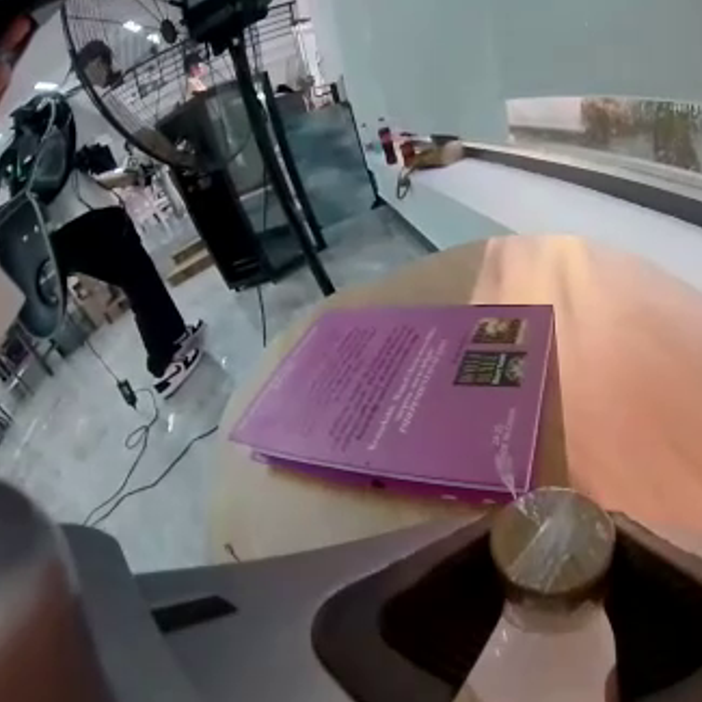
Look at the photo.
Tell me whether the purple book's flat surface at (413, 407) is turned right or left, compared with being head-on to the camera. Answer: left
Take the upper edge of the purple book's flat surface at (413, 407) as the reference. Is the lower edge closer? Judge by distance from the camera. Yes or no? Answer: yes
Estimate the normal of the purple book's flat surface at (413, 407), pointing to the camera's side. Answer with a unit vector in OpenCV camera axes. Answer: (-0.44, -0.73, -0.53)
